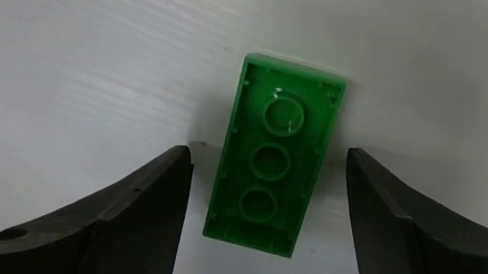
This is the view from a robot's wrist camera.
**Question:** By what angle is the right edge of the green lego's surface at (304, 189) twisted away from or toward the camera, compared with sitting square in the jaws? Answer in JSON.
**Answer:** {"direction": "toward", "degrees": 4}

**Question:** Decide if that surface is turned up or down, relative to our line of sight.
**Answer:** down

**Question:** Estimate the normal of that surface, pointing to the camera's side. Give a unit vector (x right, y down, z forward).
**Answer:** [-0.16, 0.33, -0.93]

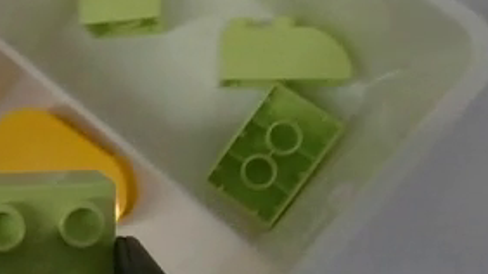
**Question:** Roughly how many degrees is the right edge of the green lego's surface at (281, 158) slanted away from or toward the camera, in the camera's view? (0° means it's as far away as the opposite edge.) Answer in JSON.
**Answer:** {"direction": "away", "degrees": 7}

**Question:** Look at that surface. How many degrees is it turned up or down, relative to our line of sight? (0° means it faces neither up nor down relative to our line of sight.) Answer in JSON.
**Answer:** {"direction": "down", "degrees": 4}

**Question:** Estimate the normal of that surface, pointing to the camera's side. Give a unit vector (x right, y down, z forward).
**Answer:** [0.07, 0.05, -1.00]

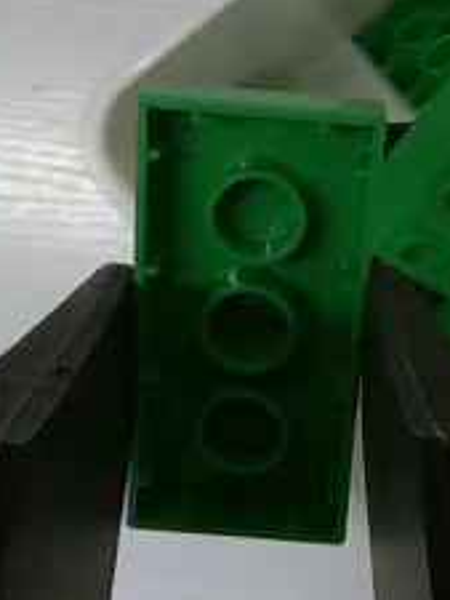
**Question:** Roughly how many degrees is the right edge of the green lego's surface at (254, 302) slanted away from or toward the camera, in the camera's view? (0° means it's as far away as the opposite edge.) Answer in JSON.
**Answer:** {"direction": "toward", "degrees": 3}

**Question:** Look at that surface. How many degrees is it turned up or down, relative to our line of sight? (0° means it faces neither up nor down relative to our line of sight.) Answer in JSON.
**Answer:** {"direction": "down", "degrees": 17}

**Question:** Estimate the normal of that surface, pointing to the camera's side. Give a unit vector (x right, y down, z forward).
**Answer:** [-0.08, 0.29, -0.95]

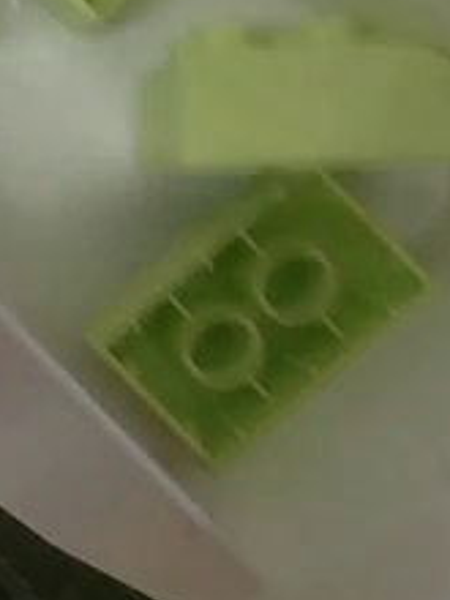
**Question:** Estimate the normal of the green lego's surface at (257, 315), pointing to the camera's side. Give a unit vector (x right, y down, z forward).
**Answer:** [0.22, 0.17, -0.96]

